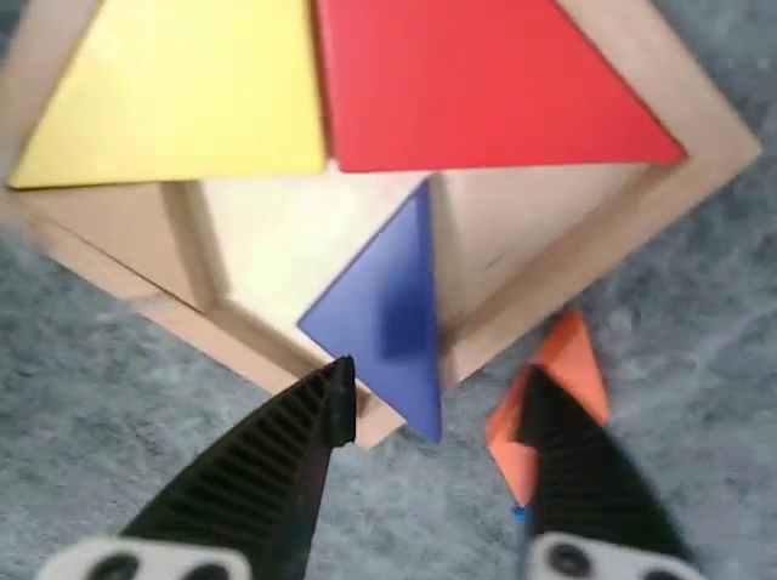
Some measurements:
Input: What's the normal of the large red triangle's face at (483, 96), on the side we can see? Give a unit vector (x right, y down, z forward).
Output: (-0.05, 0.52, -0.85)
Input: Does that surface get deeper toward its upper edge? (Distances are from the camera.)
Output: no
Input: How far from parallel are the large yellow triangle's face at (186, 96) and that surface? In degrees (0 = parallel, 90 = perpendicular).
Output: 1°
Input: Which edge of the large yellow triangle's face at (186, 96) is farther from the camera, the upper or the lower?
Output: the lower edge
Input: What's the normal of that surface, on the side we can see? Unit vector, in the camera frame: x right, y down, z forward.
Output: (-0.06, 0.51, -0.86)
